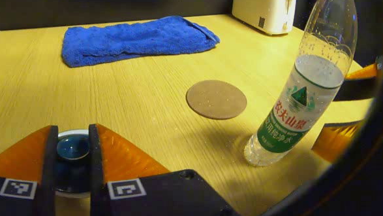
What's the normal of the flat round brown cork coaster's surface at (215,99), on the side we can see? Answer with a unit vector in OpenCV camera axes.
[0.19, -0.70, -0.69]
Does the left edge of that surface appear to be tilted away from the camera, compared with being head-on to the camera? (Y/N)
N
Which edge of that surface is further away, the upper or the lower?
the upper edge
